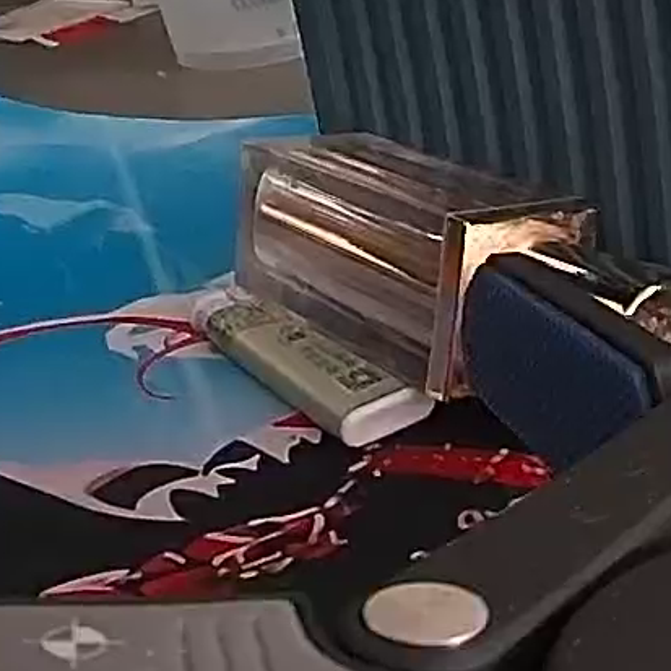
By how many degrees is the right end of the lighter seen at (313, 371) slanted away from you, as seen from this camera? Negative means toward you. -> -51
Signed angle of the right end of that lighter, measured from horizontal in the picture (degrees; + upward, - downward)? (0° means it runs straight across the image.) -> -33
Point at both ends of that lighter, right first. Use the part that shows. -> (414, 436) and (211, 304)
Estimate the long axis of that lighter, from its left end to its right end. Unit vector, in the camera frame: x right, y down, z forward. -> [0.55, 0.33, -0.77]
